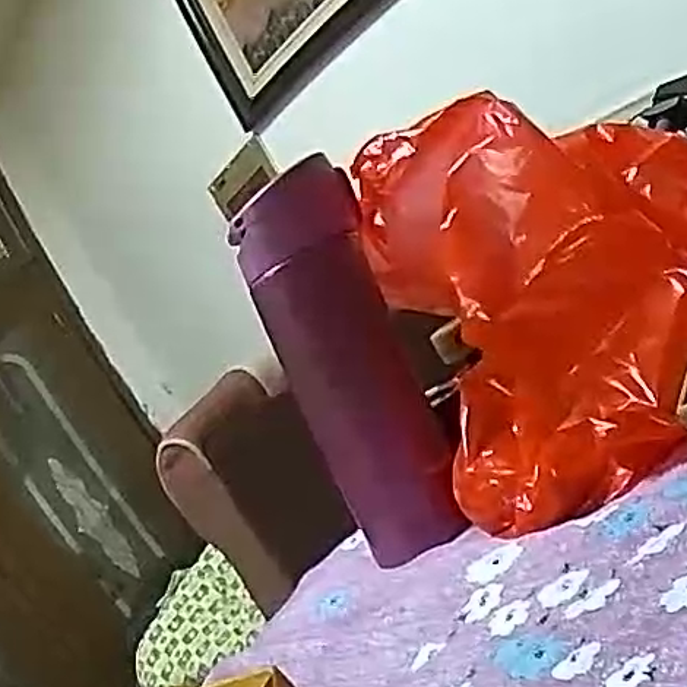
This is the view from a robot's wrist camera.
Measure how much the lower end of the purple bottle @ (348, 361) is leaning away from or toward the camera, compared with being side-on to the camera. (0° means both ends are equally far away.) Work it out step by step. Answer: Ends: lower (431, 551); upper (276, 171)
Axis, upper to lower (right, down, forward): x=0.42, y=0.91, z=-0.04
Result: Toward by 1°
